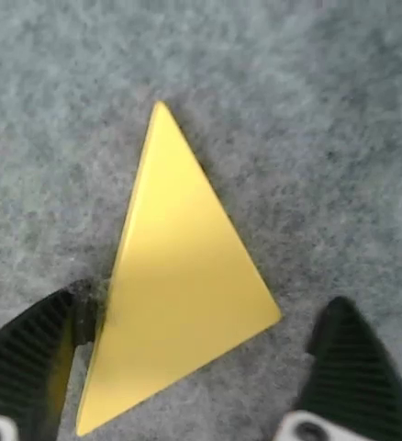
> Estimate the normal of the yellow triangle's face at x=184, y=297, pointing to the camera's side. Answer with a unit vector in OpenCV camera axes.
(0.23, 0.26, -0.94)
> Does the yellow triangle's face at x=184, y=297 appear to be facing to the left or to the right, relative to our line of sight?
Right
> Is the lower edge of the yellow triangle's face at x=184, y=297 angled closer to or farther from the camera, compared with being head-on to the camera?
Farther
